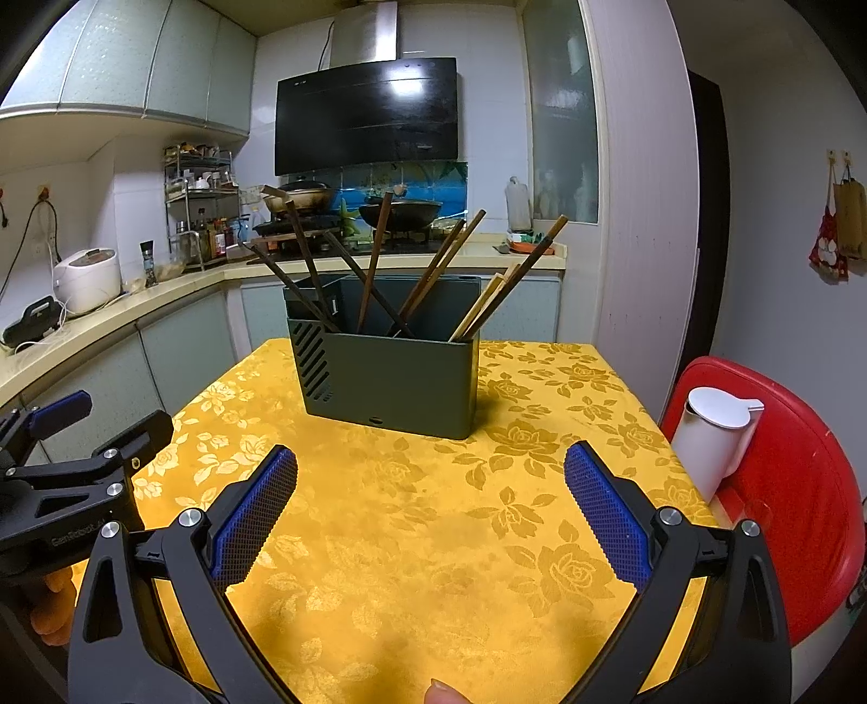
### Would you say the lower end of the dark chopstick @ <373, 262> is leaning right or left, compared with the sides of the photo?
left

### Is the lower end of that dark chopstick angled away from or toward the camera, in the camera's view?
away

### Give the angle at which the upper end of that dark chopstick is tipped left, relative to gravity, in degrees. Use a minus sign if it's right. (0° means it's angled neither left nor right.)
-15

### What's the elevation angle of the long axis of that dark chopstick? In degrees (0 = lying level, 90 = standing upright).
71°

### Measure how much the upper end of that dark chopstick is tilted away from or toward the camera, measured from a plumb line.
toward by 12°

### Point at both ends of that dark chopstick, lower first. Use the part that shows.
<359, 333> and <389, 191>

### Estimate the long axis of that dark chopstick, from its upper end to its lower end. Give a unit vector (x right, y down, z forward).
x=-0.27, y=0.81, z=0.52

